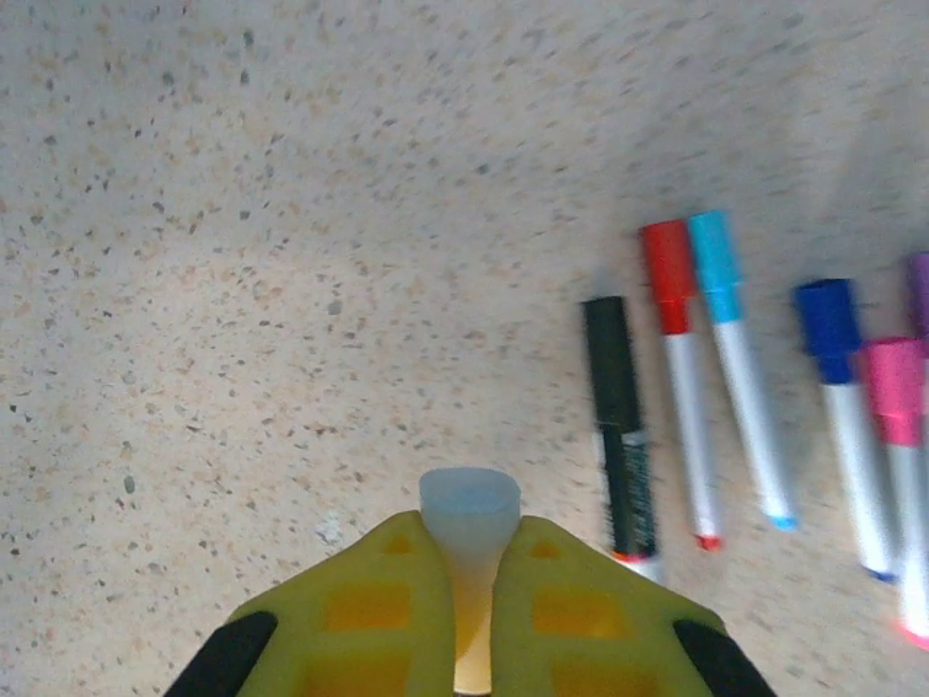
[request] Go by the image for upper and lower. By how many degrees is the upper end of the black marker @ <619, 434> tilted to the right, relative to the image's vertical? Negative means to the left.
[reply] -8
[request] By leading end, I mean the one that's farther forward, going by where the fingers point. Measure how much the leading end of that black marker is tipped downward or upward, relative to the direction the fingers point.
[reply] 67° upward
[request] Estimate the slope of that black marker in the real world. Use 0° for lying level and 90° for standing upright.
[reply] 2°
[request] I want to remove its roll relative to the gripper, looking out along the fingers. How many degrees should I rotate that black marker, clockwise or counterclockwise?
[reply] turn it 10° clockwise
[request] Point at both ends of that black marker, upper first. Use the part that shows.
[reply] <601, 298> and <639, 582>
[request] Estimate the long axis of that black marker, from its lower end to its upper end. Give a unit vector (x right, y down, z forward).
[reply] x=-0.15, y=-0.99, z=-0.06
